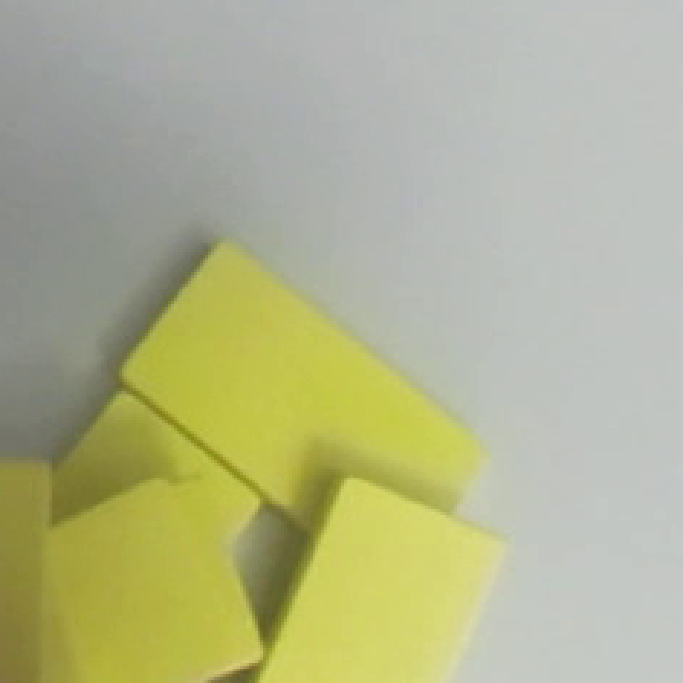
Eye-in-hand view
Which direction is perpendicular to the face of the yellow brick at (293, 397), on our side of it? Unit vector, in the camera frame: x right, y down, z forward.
x=0.23, y=-0.18, z=-0.96
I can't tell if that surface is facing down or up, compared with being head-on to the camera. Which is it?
up
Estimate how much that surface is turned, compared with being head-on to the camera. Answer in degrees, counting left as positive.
-11
